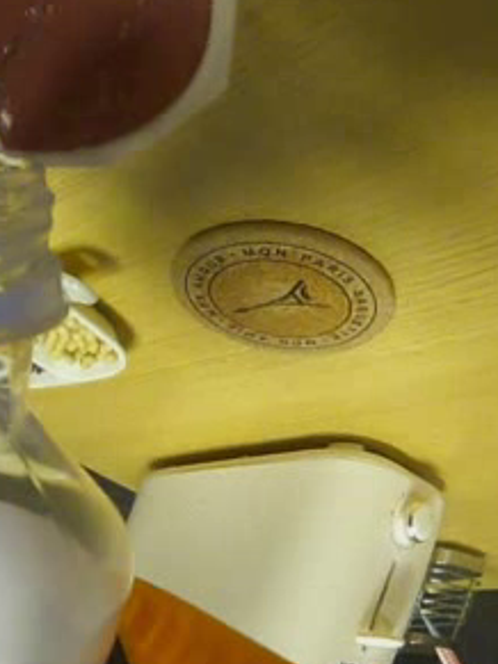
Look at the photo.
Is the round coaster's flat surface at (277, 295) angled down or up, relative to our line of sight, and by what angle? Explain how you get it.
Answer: Normal (right, down, forward): x=-0.18, y=0.84, z=-0.50
Result: down by 56 degrees
